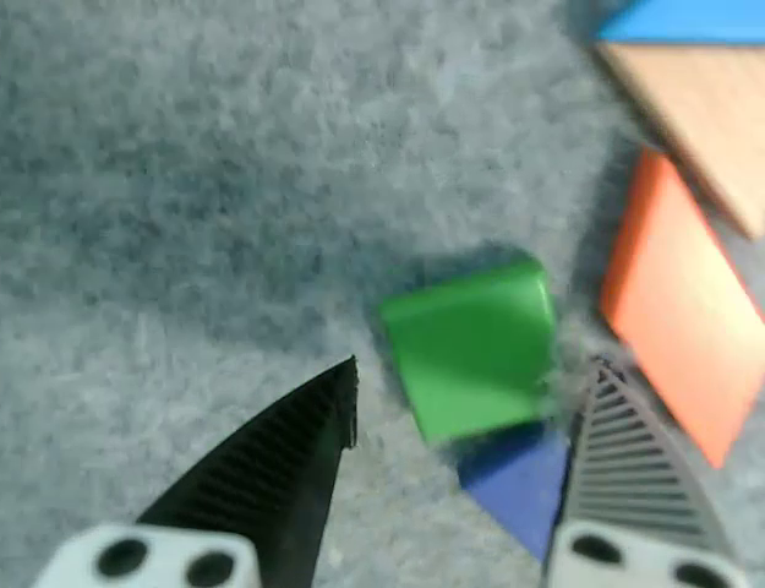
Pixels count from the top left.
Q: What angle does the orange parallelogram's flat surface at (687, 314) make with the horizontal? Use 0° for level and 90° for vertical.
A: 3°
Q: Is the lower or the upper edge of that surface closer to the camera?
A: Upper
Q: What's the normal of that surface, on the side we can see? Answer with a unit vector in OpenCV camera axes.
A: x=0.00, y=0.40, z=-0.92
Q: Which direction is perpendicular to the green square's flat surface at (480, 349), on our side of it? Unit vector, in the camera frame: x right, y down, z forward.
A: x=-0.04, y=0.38, z=-0.92
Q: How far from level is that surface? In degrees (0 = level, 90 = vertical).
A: 3°
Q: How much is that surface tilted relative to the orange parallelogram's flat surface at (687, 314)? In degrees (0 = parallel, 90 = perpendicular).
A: 3°
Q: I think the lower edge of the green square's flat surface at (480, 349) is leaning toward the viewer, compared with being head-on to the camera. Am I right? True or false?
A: False
